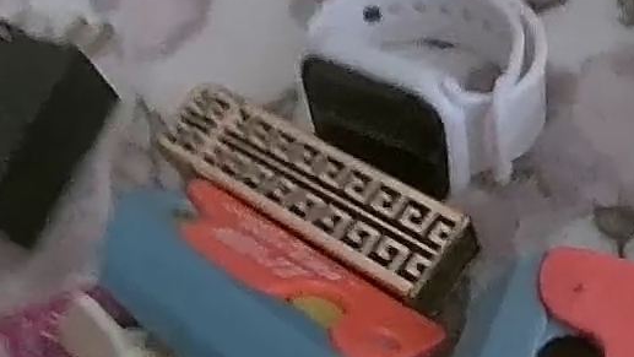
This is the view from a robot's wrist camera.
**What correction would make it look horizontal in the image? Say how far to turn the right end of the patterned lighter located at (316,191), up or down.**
Turn it up by 31°.

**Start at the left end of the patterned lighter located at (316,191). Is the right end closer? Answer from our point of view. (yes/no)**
Yes.

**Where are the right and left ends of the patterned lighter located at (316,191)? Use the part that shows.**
(460,277) and (173,107)

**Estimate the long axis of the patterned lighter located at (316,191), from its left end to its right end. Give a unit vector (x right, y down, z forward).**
[0.71, 0.42, -0.56]

